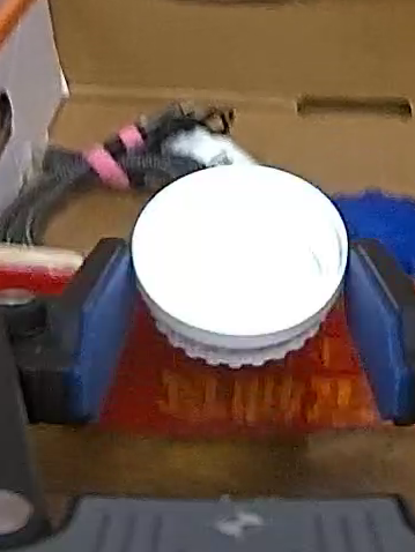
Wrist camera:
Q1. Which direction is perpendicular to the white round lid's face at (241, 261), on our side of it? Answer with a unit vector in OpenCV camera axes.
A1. x=0.00, y=-0.57, z=-0.82

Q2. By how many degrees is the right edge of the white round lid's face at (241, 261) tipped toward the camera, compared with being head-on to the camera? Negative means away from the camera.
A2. -2

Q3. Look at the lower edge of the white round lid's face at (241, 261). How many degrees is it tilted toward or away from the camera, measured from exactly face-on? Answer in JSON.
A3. {"direction": "toward", "degrees": 36}

